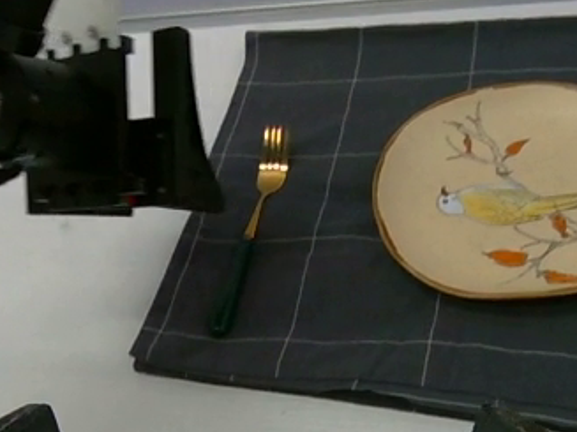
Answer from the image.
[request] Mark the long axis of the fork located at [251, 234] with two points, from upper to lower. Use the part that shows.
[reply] [285, 128] and [217, 337]
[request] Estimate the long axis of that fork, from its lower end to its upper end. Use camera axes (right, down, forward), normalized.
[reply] (0.23, -0.76, 0.61)
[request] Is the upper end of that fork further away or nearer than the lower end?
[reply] Further away
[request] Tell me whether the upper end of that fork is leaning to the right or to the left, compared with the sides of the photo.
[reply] Right
